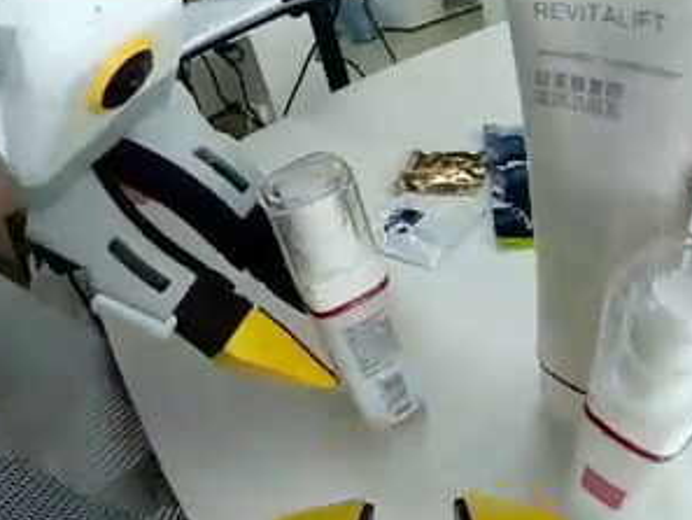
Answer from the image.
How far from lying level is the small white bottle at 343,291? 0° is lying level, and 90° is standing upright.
83°.

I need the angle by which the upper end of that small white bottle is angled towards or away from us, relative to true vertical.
Away from us by 7°.

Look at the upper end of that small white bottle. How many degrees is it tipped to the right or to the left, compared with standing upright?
To the right by 2°.

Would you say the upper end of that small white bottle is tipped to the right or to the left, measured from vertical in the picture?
To the left.

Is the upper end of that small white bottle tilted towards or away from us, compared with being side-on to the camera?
Towards us.

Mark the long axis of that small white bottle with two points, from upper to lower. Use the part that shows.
298,158 and 393,423

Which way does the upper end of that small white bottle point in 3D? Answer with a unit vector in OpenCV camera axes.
x=-0.27, y=-0.82, z=-0.51

